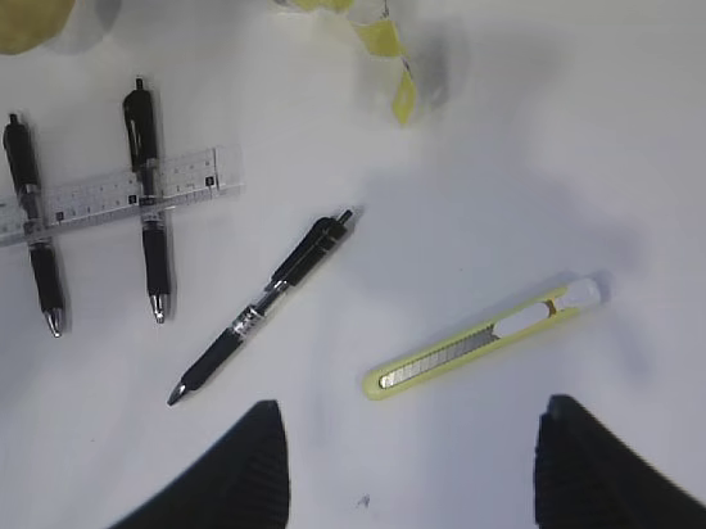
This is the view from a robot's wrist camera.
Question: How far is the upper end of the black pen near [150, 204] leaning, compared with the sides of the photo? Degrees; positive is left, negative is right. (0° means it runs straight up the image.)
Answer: 7

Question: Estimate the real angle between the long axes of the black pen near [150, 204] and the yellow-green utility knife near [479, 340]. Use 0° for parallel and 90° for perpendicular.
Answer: 77 deg.

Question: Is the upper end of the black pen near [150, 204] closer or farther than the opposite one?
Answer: Farther.

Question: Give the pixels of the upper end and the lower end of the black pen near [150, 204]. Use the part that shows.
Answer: [135, 78] and [164, 322]

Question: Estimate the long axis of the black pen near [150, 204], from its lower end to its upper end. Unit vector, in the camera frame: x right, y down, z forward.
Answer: (-0.15, -0.97, 0.19)

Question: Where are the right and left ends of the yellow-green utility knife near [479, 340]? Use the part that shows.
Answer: [598, 288] and [363, 390]

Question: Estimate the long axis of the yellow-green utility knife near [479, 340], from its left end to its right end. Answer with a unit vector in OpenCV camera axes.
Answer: (0.84, -0.43, -0.34)

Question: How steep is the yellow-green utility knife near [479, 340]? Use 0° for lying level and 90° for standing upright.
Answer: 4 deg.

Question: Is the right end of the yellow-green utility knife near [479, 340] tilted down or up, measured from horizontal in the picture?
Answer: Up.

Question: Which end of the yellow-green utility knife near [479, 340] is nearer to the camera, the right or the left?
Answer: The right end.

